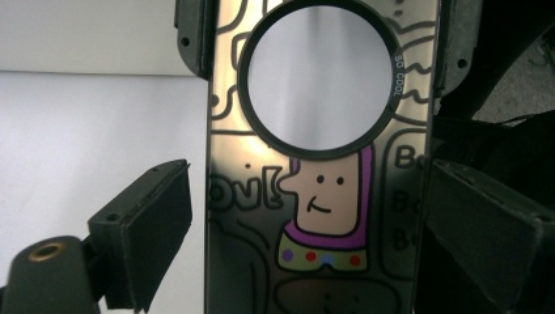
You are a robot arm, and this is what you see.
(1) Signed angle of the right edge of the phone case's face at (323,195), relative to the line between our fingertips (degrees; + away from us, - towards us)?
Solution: -4
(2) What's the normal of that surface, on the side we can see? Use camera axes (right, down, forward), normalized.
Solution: [-0.06, 0.00, -1.00]
